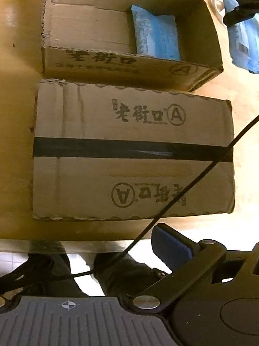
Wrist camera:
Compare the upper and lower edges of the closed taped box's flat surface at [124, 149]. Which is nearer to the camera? lower
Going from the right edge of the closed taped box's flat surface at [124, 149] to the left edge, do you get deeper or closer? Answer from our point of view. closer
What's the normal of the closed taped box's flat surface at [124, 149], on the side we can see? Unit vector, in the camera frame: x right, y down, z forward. [0.34, -0.07, -0.94]
